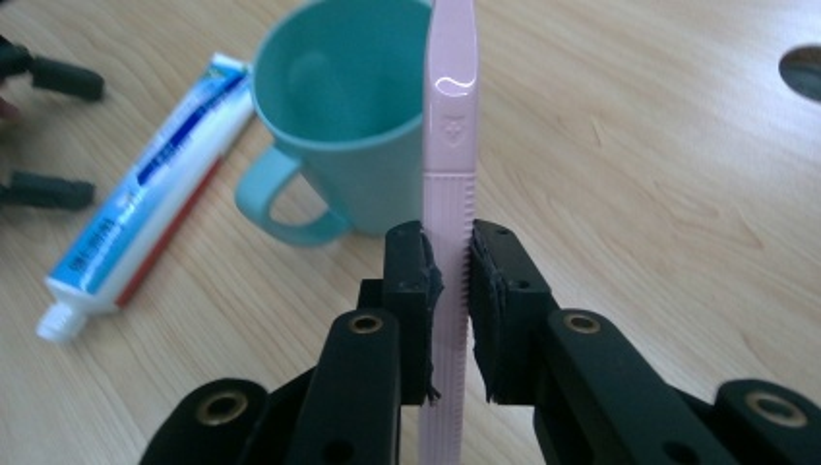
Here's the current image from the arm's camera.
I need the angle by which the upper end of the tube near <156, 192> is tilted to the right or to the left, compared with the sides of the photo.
35° to the right
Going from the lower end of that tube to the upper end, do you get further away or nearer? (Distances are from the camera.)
Further away
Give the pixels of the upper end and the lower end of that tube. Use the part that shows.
<245, 65> and <52, 341>
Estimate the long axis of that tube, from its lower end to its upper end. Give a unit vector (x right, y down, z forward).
(0.31, -0.85, 0.42)
